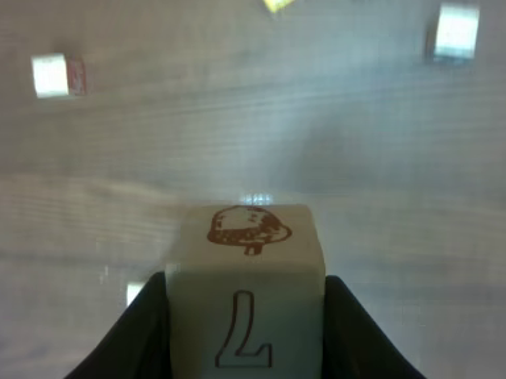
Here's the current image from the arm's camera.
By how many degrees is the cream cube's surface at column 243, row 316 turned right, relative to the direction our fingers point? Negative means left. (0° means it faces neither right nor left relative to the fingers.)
0

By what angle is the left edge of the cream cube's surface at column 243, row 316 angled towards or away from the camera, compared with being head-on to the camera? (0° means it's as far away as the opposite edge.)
3° away from the camera

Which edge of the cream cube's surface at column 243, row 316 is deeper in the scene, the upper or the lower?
The lower edge

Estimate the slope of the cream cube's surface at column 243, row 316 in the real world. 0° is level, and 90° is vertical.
8°

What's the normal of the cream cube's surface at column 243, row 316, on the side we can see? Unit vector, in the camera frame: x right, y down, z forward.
[-0.03, 0.20, -0.98]

